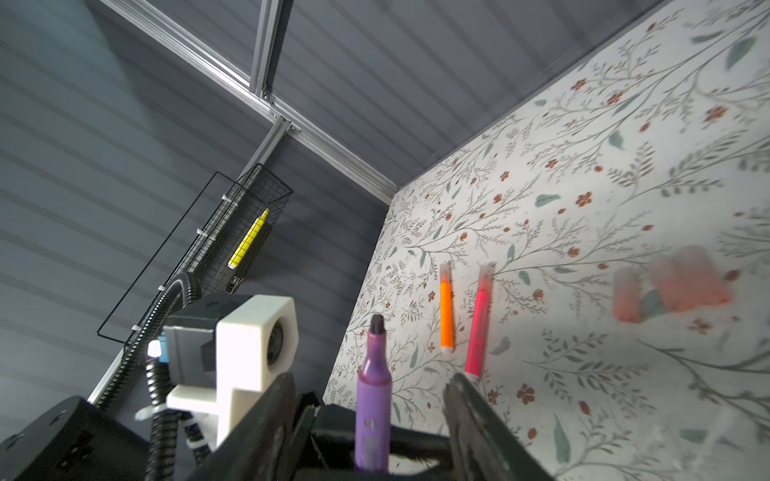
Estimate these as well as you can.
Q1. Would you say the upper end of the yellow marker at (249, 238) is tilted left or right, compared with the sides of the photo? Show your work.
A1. Ends: upper (268, 209); lower (230, 268)
Result: Right.

